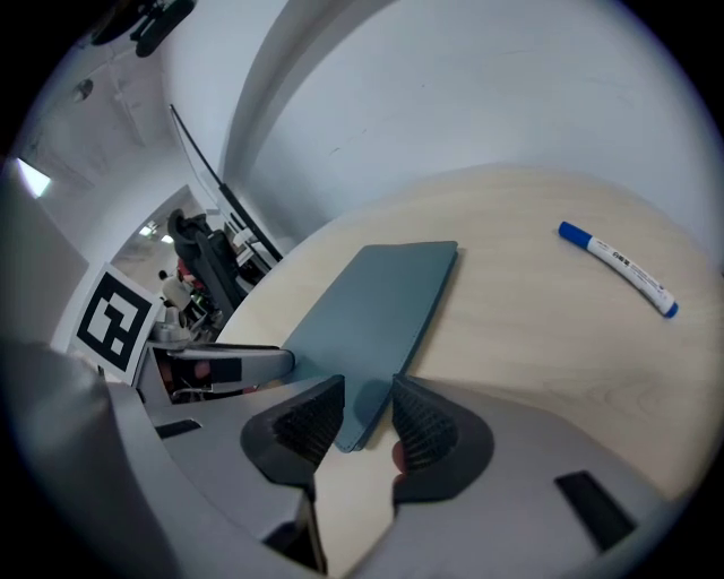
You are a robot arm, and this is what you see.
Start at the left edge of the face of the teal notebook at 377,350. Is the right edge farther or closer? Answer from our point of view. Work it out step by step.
Normal (right, down, forward): (-0.46, -0.65, -0.60)
Result: Closer
